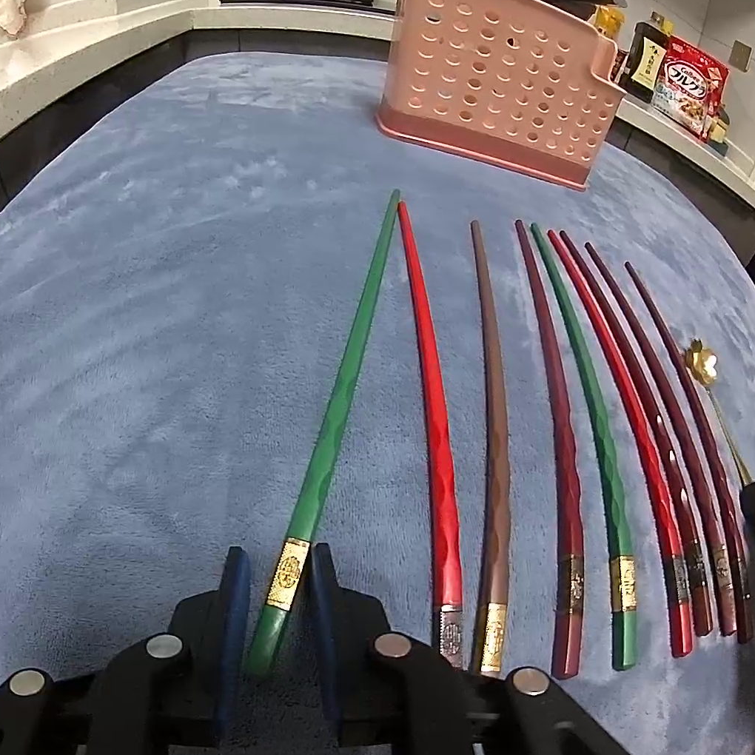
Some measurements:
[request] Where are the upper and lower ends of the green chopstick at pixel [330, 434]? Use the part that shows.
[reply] [396, 189] and [254, 675]
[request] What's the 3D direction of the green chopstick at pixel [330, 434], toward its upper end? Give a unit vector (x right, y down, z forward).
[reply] x=0.18, y=-0.75, z=0.64
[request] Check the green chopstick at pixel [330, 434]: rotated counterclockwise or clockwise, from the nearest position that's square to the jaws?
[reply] Clockwise.
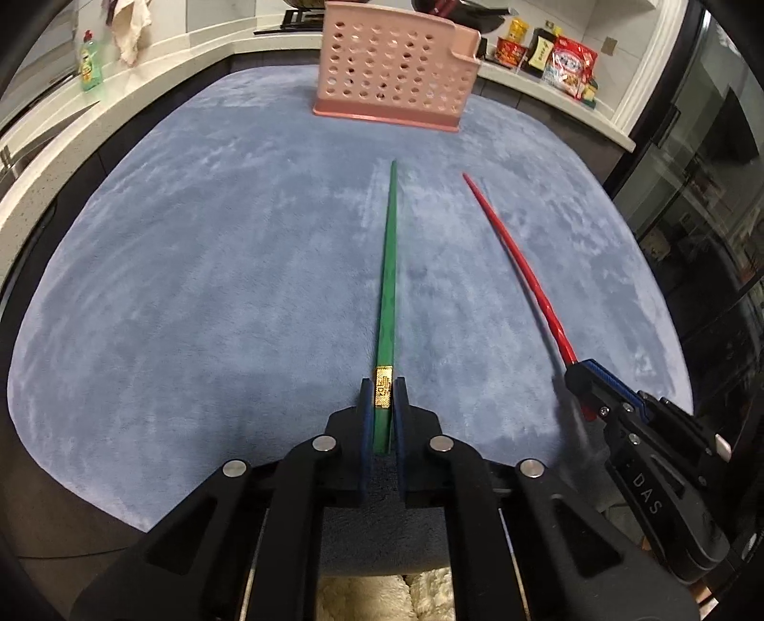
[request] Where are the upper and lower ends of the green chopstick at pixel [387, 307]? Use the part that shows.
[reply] [393, 161] and [380, 454]
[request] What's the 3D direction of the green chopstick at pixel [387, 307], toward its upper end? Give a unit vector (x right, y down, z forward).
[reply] x=0.05, y=-0.82, z=0.57
